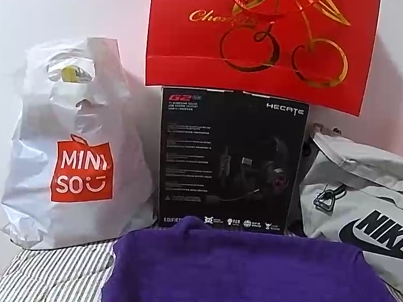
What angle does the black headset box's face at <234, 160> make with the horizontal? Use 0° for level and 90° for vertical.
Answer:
90 degrees.
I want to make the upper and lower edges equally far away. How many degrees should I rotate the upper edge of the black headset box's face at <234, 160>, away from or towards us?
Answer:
Turn it 13 degrees away from us.
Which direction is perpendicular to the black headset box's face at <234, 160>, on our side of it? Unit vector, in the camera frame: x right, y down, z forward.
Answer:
(0.00, 0.19, -0.98)
